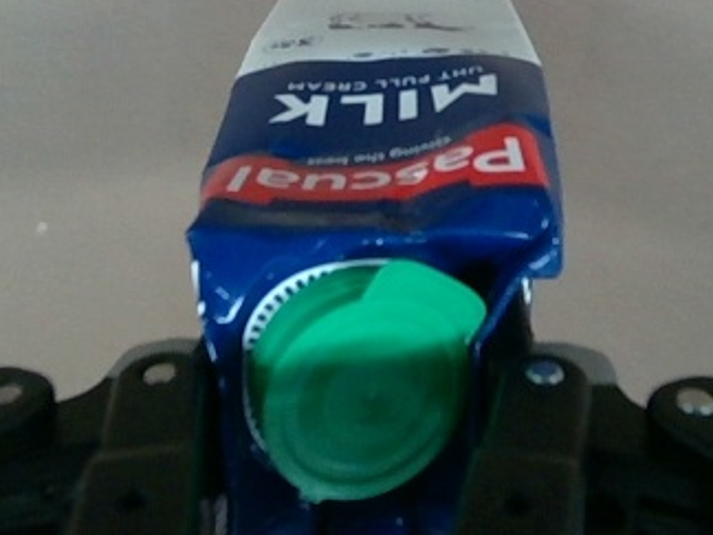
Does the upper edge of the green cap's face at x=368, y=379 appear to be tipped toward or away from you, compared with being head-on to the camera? Toward.
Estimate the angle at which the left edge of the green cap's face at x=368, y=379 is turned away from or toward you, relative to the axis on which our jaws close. Toward by 6 degrees.
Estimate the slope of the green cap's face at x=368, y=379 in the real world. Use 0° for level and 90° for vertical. 6 degrees.
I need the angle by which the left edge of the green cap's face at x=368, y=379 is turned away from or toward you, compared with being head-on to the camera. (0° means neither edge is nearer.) Toward by 3 degrees.
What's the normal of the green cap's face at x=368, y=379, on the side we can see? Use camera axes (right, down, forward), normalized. [0.02, 0.33, -0.94]
